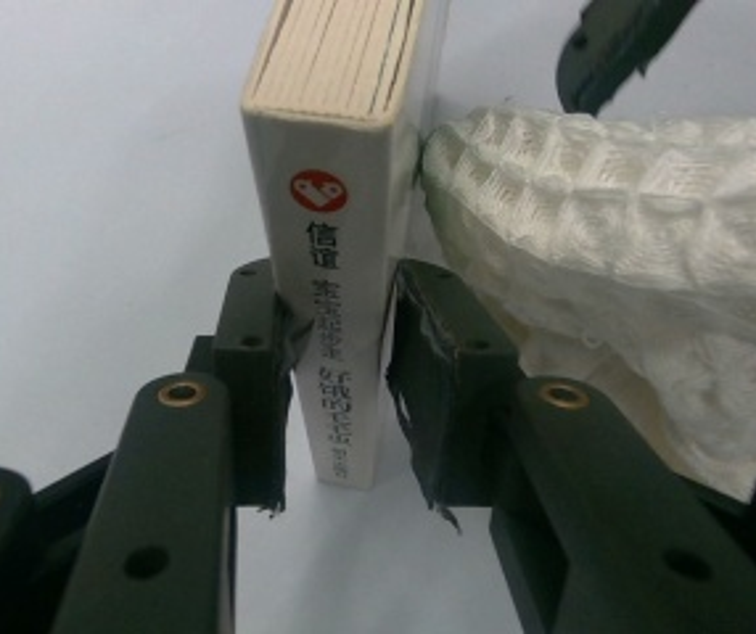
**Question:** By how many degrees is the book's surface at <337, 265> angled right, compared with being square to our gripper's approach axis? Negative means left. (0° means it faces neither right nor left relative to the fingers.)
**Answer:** -11

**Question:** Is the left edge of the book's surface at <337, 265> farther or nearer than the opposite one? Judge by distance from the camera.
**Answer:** farther

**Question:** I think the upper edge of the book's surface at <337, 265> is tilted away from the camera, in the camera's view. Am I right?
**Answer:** no

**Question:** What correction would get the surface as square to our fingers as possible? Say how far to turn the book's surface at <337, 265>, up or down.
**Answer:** turn it up by 34 deg

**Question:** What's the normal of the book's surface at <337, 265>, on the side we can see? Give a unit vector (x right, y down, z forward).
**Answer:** x=-0.08, y=0.77, z=-0.63

